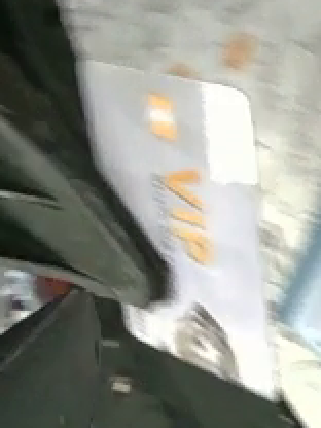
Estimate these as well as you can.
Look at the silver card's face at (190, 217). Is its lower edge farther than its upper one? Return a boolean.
True

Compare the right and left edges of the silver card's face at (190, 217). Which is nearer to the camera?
Right.

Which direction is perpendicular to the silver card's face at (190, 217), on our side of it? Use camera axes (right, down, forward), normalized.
(-0.68, 0.39, -0.62)

